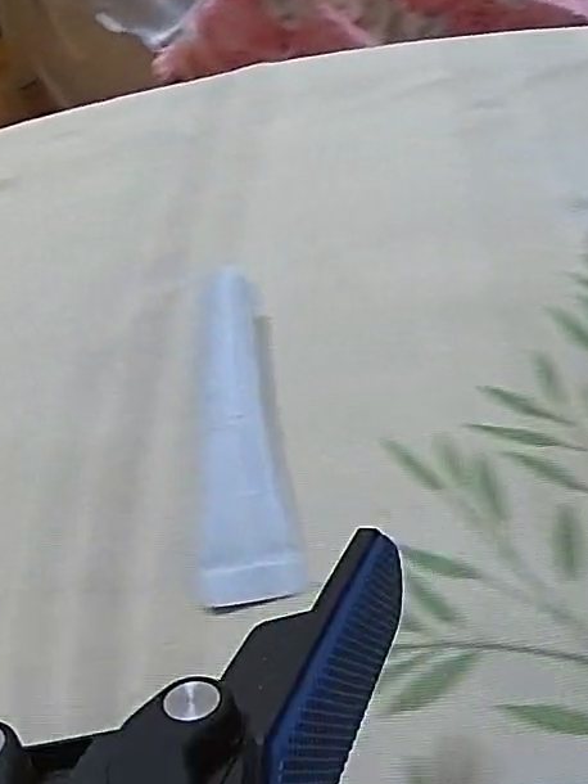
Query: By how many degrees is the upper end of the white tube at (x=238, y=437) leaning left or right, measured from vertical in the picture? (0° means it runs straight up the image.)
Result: 6° left
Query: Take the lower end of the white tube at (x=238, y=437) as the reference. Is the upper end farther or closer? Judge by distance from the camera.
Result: farther
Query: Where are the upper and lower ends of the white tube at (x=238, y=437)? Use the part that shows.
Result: (x=225, y=266) and (x=263, y=605)
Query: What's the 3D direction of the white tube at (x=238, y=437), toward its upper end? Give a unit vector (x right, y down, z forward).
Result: [-0.12, -0.74, 0.66]
